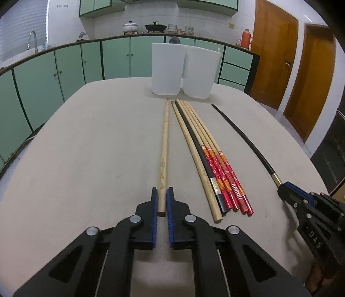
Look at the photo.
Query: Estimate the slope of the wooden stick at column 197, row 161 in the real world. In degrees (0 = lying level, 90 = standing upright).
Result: 0 degrees
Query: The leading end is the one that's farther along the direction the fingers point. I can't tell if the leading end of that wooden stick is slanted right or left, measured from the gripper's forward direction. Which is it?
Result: left
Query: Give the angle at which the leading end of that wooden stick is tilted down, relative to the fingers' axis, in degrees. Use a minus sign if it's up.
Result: -30
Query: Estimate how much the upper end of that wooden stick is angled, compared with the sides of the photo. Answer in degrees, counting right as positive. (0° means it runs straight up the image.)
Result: -22
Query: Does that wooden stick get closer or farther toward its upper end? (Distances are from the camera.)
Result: farther
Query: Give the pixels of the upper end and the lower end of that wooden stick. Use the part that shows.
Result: column 171, row 101 and column 219, row 222
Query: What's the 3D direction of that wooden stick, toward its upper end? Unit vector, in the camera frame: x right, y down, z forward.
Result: [-0.18, -0.68, 0.71]
